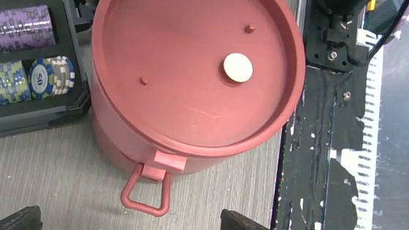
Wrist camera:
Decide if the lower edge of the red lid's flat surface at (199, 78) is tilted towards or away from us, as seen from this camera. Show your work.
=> Normal (right, down, forward): x=0.34, y=-0.31, z=-0.89
Result: towards us
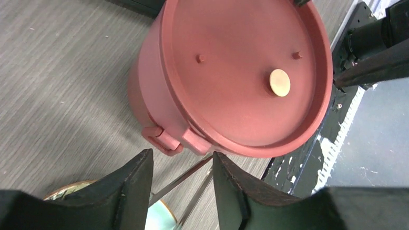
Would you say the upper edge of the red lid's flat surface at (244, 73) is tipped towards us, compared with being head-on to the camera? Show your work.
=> Normal (right, down, forward): x=0.46, y=-0.12, z=-0.88
Result: nope
